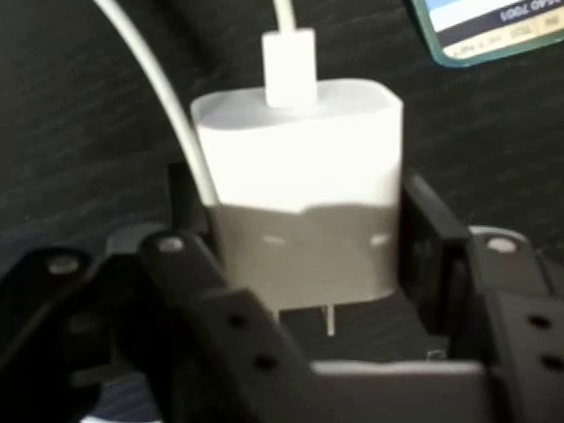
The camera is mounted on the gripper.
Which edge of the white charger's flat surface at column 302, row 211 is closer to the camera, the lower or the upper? Upper
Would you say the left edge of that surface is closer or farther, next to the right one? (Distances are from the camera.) Closer
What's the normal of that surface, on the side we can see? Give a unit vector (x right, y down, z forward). x=0.14, y=0.37, z=-0.92
